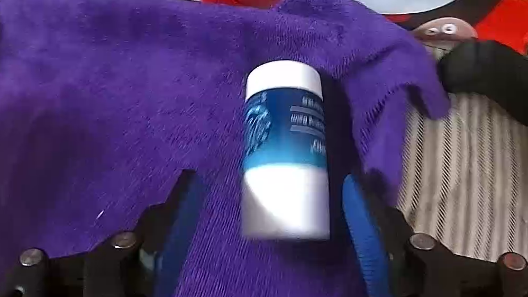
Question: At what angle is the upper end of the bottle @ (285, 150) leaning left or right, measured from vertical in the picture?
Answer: 2° left

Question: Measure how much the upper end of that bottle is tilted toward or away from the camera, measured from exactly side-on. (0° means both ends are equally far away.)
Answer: 19° away from the camera

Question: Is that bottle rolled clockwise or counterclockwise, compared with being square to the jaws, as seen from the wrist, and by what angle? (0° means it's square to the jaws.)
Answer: 2° counterclockwise

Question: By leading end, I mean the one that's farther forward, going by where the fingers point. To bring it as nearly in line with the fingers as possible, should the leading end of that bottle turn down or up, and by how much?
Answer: Turn it 47° down

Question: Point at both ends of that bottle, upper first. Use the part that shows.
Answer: (282, 60) and (288, 241)

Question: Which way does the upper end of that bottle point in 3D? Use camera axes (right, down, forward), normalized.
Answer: [-0.01, -0.95, 0.32]

